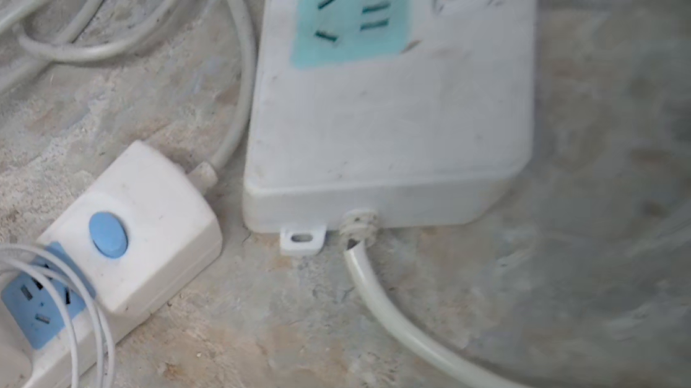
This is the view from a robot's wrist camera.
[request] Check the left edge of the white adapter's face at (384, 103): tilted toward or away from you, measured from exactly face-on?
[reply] Toward me.
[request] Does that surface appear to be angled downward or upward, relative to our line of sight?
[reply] Upward.
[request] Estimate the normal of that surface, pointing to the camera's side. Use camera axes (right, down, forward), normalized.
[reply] [0.11, -0.52, -0.84]
